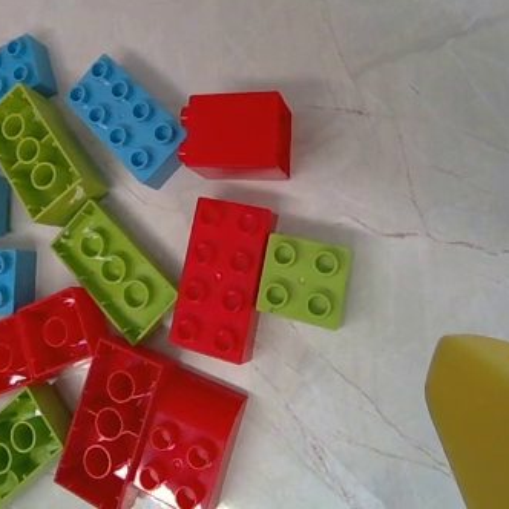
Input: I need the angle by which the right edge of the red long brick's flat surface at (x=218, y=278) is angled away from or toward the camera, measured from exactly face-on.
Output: 15° toward
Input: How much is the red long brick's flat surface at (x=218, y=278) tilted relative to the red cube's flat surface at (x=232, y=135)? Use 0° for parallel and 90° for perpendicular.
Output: 1°
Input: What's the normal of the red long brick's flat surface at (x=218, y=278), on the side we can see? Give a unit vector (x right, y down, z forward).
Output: (-0.20, -0.07, -0.98)
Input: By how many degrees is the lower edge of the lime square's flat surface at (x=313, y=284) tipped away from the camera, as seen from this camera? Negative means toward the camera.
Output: -1
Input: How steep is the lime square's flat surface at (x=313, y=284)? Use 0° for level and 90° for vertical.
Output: 0°
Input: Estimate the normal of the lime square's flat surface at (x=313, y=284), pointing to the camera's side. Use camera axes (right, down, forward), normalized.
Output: (-0.22, -0.07, -0.97)
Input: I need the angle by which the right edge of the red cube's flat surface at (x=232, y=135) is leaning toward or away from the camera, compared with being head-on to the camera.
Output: 15° toward
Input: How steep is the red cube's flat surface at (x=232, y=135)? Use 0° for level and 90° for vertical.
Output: 1°
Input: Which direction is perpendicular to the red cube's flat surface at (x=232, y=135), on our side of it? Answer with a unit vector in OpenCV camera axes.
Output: (-0.22, -0.06, -0.97)
